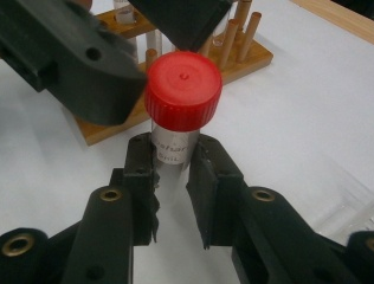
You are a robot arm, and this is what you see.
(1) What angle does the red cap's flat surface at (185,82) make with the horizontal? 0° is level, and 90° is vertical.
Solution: 9°.
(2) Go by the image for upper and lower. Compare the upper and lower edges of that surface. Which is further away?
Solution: The upper edge.
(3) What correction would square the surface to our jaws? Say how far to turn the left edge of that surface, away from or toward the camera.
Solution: Turn it toward the camera by 1°.
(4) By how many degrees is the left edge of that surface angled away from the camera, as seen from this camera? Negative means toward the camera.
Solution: -9
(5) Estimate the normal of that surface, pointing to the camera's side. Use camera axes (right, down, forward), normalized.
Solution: [0.13, -0.44, -0.89]
